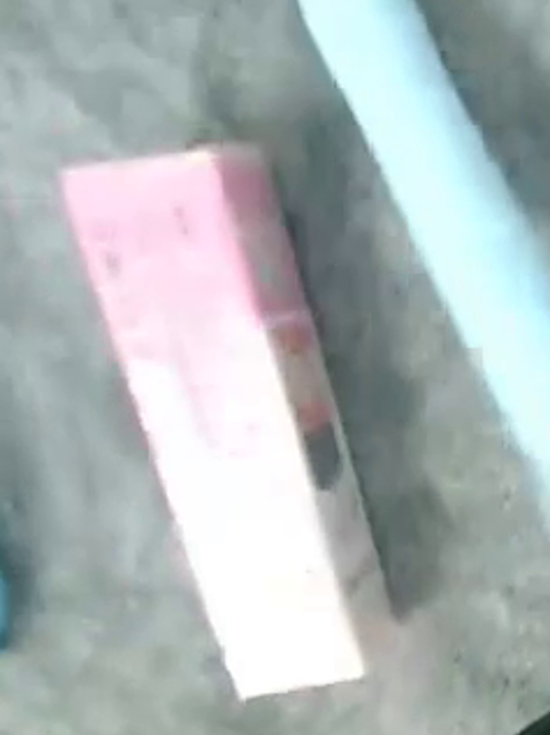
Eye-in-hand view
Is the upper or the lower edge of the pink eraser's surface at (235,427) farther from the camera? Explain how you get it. Normal (right, down, forward): x=-0.40, y=0.17, z=-0.90
Result: lower
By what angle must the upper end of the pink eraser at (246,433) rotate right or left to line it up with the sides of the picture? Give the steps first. Ends: upper (166,151); lower (320,688)
Result: turn it right by 16°
